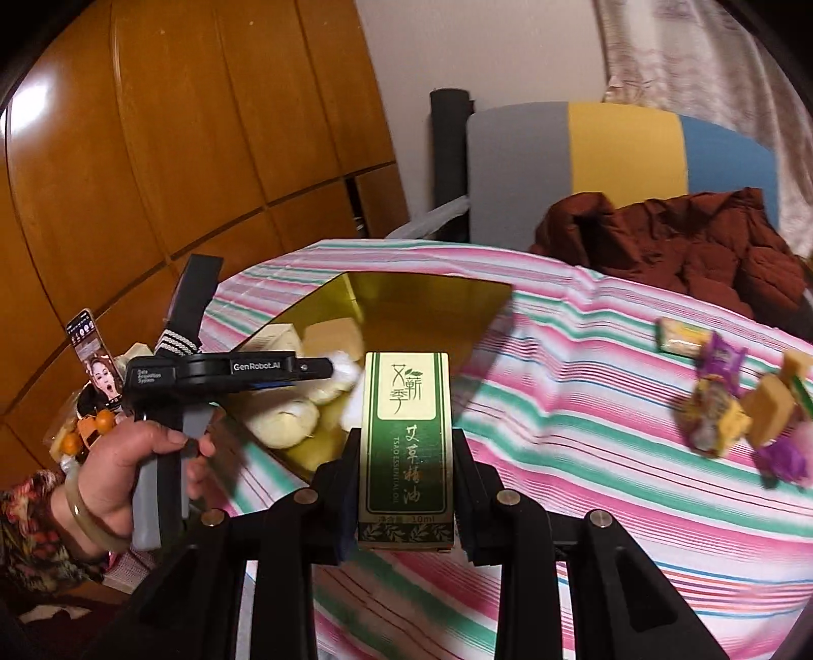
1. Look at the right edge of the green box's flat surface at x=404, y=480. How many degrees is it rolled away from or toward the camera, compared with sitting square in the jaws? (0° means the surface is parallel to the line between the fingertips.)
0°
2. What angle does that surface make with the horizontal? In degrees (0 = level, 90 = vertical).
29°
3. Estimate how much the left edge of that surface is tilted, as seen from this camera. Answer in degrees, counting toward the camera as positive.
0
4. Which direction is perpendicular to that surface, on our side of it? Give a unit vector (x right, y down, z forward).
(0.01, -0.51, -0.86)
